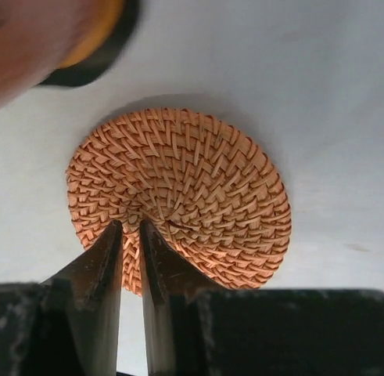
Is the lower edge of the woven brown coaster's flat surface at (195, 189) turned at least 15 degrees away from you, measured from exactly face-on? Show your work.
Normal (right, down, forward): [-0.10, 0.40, -0.91]
Result: Yes
